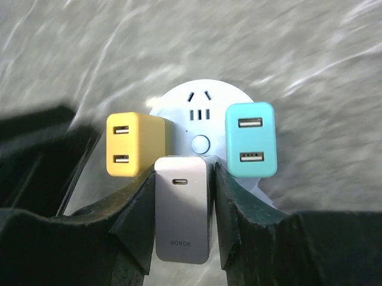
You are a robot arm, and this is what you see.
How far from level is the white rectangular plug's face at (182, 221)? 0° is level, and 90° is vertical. 7 deg
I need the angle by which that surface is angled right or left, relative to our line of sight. 14 deg left
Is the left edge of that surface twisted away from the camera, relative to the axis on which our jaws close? yes
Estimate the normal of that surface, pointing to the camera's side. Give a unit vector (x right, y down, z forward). (-0.21, -0.09, -0.97)
